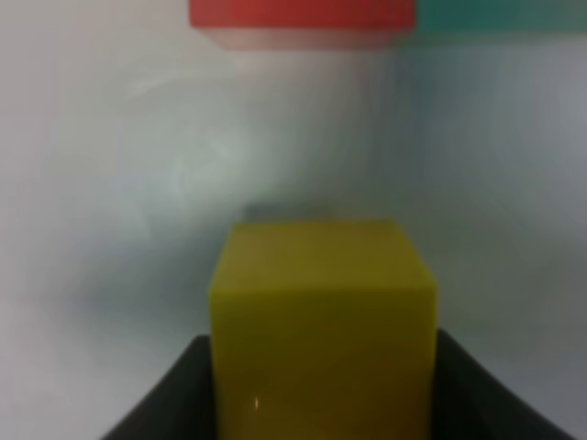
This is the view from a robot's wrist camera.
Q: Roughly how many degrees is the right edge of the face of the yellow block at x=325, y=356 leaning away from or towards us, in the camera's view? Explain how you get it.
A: Normal (right, down, forward): (0.03, 0.21, -0.98)
Result: 5 degrees away
